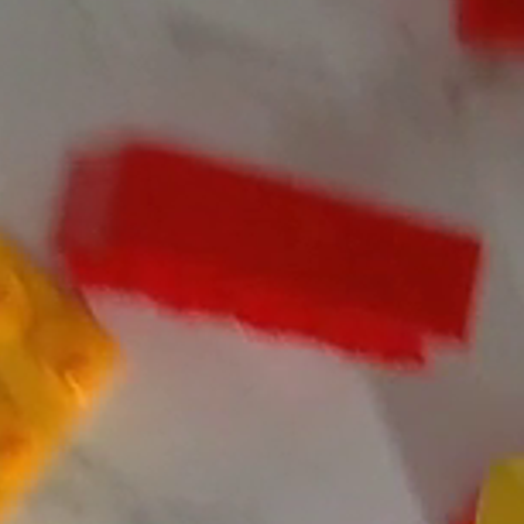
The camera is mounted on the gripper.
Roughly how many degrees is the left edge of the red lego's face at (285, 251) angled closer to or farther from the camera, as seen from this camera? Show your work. Normal (right, down, forward): (0.43, -0.02, -0.90)
Result: Closer by 26°.
